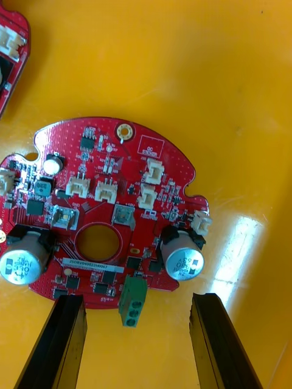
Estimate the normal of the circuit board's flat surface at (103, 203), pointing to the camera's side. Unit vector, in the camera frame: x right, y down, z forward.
(0.11, 0.34, -0.93)
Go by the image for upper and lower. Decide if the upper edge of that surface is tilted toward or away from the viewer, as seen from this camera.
Toward the viewer
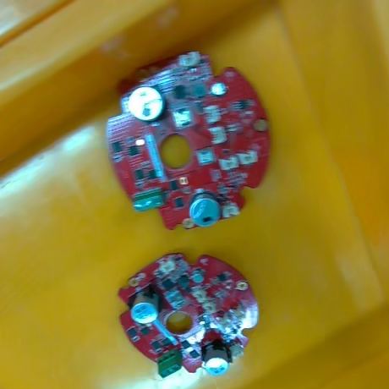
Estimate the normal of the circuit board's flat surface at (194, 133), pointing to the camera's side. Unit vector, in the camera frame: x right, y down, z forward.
(0.00, 0.19, -0.98)
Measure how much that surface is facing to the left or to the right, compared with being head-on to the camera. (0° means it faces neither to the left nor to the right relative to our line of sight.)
0°
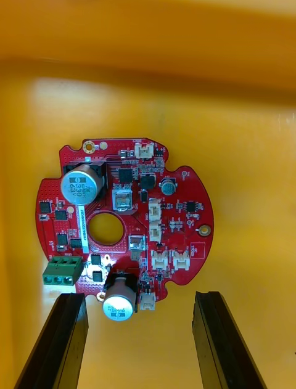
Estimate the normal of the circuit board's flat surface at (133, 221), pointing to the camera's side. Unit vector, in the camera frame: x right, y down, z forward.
(-0.03, 0.30, -0.95)
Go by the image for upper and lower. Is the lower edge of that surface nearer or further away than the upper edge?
Further away
